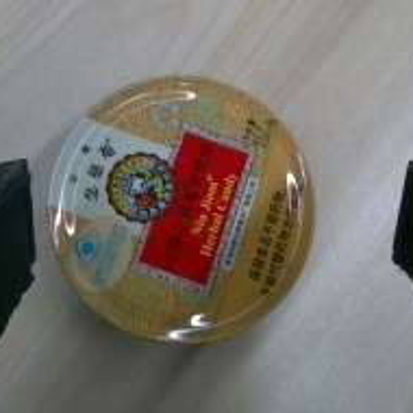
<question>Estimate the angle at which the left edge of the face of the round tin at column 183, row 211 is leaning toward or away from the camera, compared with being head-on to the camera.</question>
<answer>4° toward</answer>
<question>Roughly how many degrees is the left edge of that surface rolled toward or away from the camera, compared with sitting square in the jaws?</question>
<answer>3° toward</answer>
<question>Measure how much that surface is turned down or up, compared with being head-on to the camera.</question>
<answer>6° up</answer>
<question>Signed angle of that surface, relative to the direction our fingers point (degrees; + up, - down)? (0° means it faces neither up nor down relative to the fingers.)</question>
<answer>30</answer>
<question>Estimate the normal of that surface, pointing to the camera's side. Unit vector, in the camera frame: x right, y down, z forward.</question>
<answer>(0.12, -0.11, -0.99)</answer>
